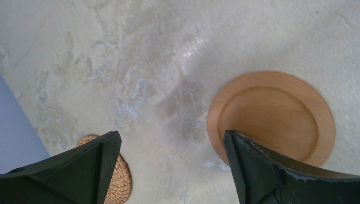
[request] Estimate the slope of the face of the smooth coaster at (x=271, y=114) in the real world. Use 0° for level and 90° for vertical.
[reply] 2°
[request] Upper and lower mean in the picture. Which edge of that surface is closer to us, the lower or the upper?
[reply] upper
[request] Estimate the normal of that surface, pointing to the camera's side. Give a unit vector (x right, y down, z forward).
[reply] (-0.47, 0.19, -0.86)
